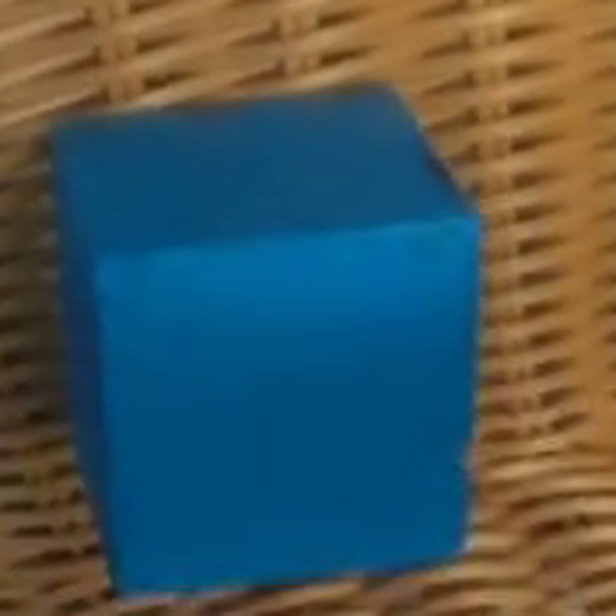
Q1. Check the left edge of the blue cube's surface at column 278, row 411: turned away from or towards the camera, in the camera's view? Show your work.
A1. Normal (right, down, forward): x=0.16, y=0.42, z=-0.89
Result: Towards the camera

